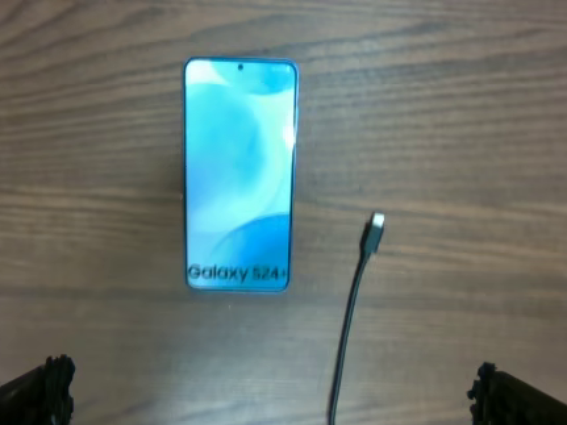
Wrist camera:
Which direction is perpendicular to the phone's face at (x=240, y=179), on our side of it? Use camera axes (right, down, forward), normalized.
[0.03, 0.16, -0.99]
